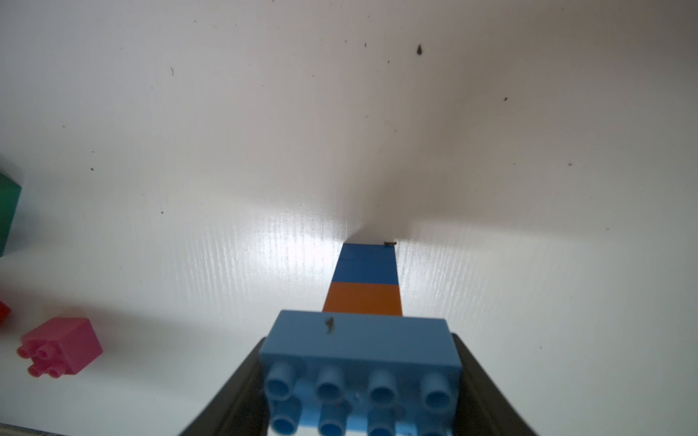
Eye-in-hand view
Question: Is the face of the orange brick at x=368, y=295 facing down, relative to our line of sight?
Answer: no

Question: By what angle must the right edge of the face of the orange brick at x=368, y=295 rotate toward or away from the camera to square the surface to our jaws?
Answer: turn it 1° away from the camera

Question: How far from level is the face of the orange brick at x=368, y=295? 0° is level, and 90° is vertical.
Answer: 85°

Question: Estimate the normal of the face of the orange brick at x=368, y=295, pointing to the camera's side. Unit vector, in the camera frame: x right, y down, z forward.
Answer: x=-0.01, y=-0.92, z=-0.40

